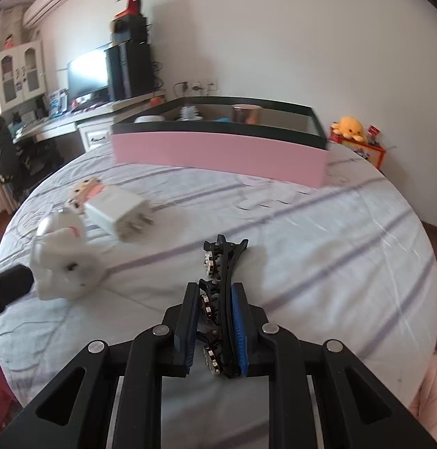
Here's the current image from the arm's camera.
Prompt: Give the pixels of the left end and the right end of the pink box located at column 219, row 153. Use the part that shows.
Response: column 110, row 149 and column 326, row 171

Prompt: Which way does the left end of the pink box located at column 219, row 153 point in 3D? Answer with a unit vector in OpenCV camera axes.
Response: (-0.95, -0.20, 0.25)

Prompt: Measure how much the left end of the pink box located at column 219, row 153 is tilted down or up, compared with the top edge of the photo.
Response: 6° up

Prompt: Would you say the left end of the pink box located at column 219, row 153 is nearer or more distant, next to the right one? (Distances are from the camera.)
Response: More distant

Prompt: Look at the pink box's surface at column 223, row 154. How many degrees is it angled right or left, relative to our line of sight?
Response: 18° left

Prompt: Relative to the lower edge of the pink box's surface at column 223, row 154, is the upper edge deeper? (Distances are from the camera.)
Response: No

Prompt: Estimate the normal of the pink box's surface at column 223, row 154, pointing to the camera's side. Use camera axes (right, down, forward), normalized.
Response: (-0.32, 0.60, -0.74)

